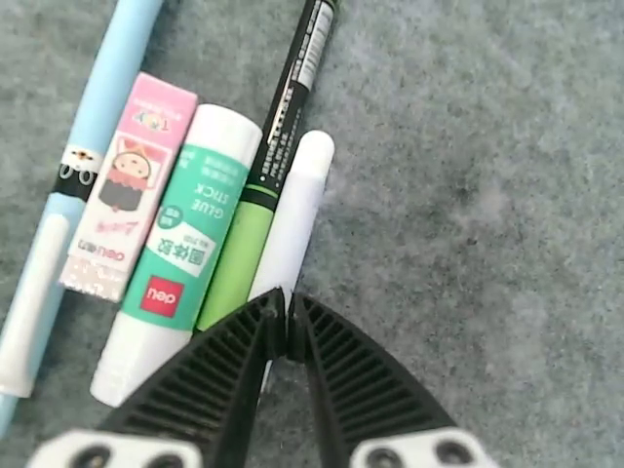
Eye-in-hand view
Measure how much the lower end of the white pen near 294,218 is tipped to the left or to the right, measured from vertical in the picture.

to the left by 17 degrees

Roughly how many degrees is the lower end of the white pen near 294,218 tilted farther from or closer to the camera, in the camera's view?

closer to the camera by 7 degrees

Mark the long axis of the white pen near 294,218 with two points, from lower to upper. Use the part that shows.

268,305 and 320,131

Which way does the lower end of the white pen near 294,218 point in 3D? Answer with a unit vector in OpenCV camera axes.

(-0.28, 0.95, -0.10)

